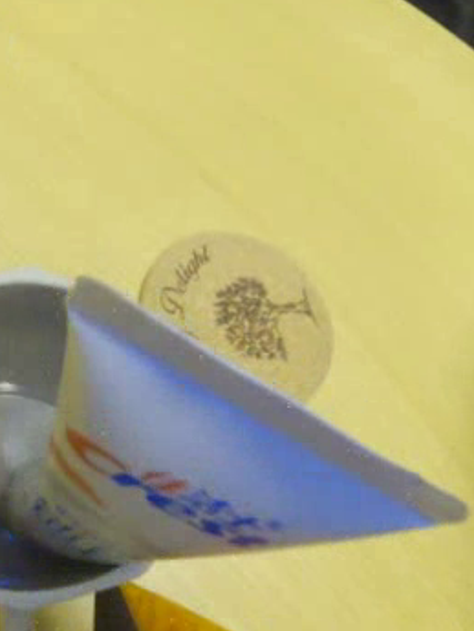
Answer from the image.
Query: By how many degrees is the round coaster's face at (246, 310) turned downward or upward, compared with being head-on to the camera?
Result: 27° upward
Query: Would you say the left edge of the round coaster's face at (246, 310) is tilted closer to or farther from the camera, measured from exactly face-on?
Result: Closer to the camera
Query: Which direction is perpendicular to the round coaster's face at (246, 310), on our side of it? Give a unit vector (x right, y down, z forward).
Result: (0.41, -0.41, -0.82)
